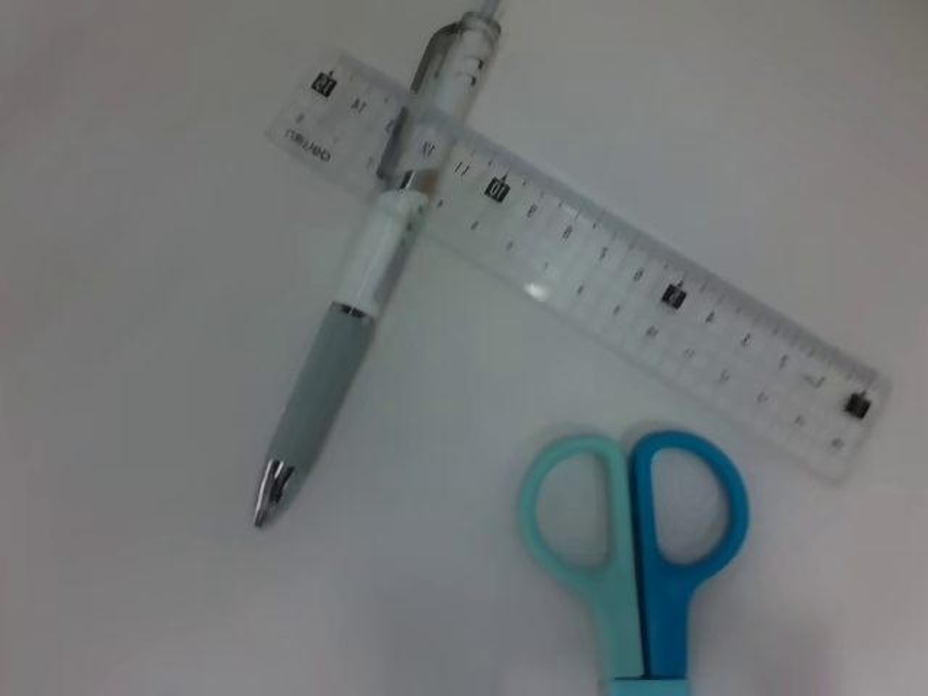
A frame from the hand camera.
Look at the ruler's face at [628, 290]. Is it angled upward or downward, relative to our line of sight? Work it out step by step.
Normal (right, down, forward): x=-0.03, y=-0.18, z=-0.98
Result: Up.

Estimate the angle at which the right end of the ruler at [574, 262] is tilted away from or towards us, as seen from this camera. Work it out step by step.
Ends: right [870, 439]; left [290, 89]
Axis, left to right (right, down, forward): x=0.84, y=0.53, z=-0.12
Result: 4 deg towards.

